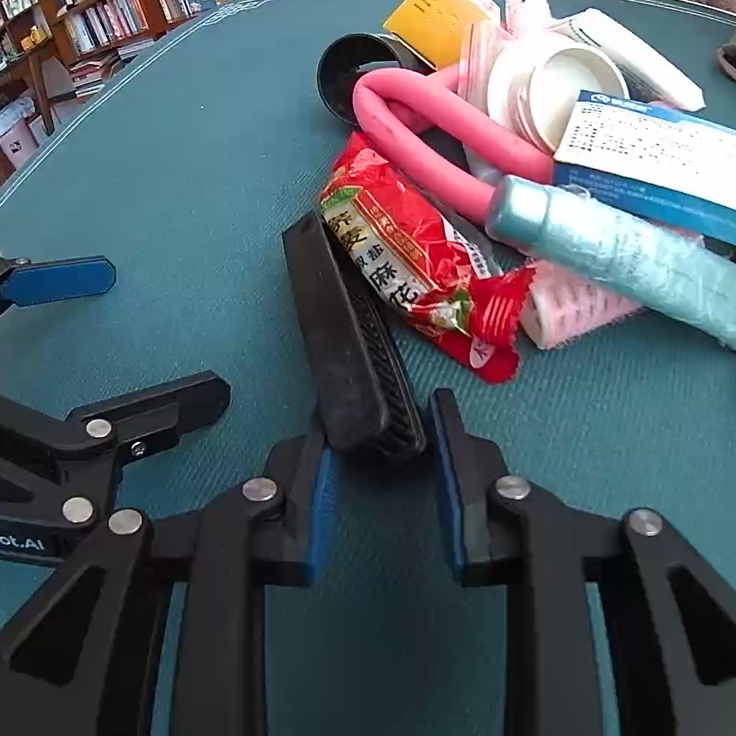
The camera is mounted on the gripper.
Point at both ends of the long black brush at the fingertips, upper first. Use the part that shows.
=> column 304, row 213 and column 390, row 467
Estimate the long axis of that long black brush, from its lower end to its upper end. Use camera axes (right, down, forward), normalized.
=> (-0.28, -0.76, 0.58)
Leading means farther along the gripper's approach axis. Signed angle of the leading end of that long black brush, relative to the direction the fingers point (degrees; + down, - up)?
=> -28
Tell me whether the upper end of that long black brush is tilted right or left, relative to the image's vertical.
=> left
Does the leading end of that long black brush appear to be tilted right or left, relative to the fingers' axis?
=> left
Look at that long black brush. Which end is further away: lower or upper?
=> the upper end
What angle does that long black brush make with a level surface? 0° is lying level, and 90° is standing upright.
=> 6°
